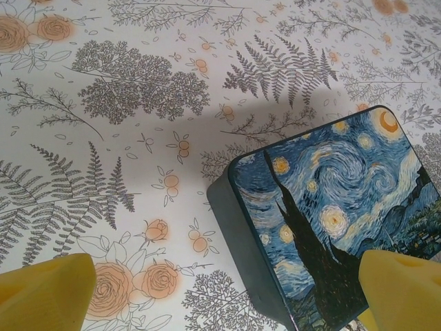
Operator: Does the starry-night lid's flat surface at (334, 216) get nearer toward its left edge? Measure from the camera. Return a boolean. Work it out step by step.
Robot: Normal (right, down, forward): (0.27, -0.28, -0.92)
Result: True
